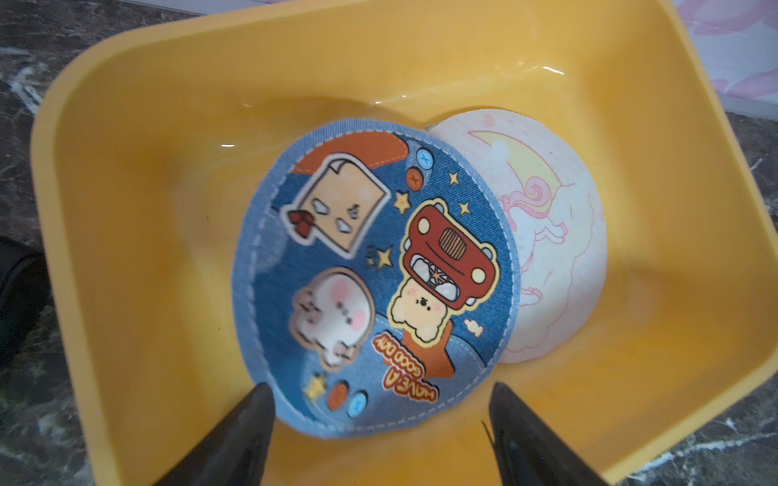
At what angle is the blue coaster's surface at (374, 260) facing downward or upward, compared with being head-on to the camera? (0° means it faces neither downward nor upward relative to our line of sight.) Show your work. Normal (right, down, forward): (0.40, -0.07, -0.91)
Result: Upward by 1°
